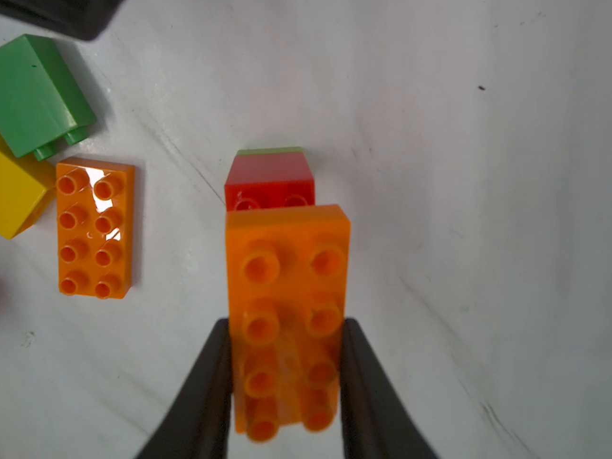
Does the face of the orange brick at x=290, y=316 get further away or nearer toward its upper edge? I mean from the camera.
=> Nearer
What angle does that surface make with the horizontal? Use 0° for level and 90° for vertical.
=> 5 degrees
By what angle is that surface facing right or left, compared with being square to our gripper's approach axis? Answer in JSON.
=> {"direction": "right", "degrees": 6}
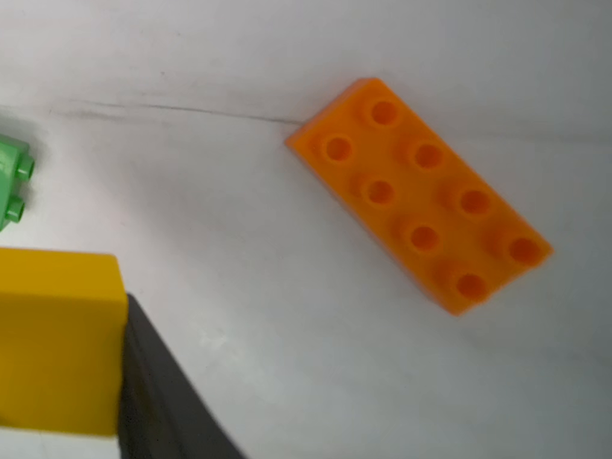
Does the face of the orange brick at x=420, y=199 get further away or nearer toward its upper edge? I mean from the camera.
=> Nearer
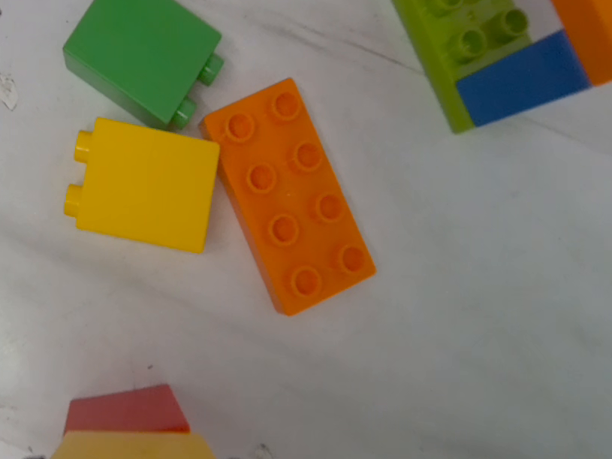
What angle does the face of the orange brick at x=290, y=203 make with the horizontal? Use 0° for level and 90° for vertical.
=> 1 degree
